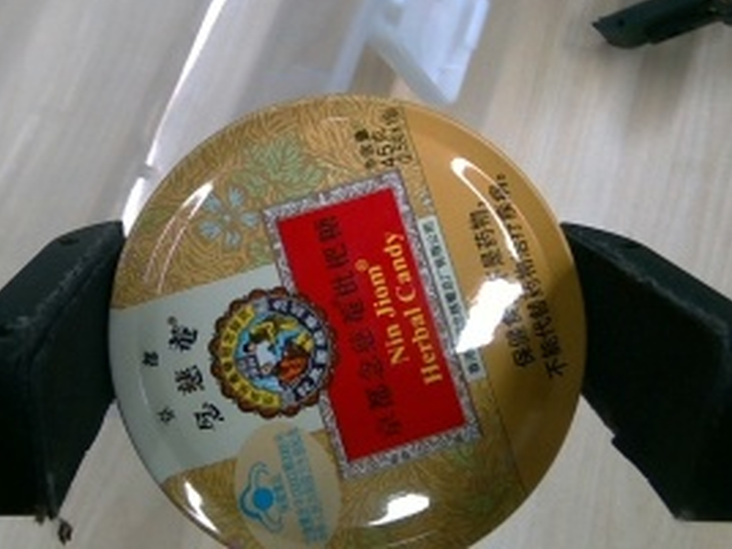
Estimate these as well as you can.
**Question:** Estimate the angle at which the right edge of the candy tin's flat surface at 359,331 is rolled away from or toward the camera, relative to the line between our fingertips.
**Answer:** 0 deg

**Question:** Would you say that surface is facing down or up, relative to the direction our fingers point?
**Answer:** up

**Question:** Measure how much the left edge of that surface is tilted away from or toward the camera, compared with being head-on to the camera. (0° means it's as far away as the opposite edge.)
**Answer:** 7 deg toward the camera

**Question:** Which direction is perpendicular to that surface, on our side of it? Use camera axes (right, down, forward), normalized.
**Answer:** x=0.13, y=0.04, z=-0.99

